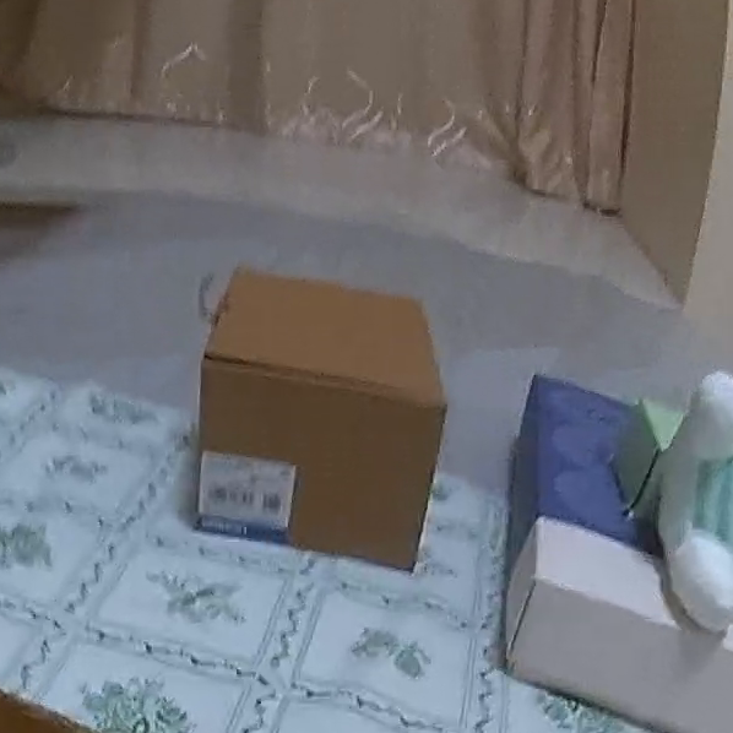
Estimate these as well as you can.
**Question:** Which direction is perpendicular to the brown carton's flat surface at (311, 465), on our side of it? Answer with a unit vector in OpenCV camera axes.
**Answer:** (-0.01, 0.31, -0.95)

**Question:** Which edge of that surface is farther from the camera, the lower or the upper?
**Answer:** Lower

